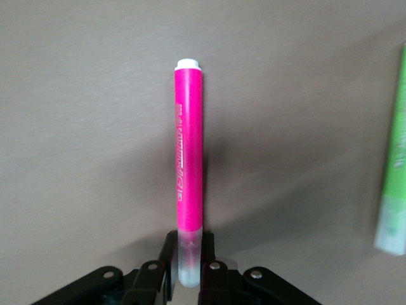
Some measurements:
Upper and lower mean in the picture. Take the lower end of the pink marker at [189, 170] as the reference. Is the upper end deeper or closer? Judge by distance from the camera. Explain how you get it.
Ends: upper [189, 59]; lower [189, 286]
Axis, lower to upper (right, down, forward): x=0.01, y=-0.99, z=-0.12
Result: Closer
